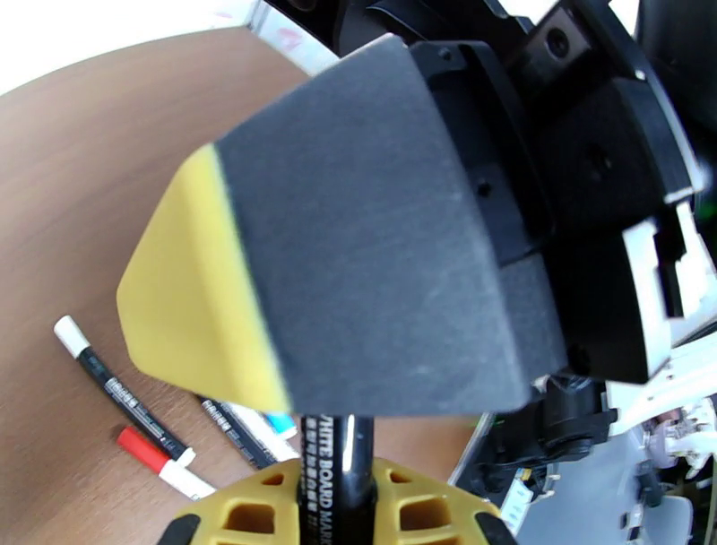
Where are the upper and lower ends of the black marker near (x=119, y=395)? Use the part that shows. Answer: (x=57, y=321) and (x=190, y=462)
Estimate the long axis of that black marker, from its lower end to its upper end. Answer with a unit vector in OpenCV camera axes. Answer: x=-0.75, y=-0.66, z=-0.03
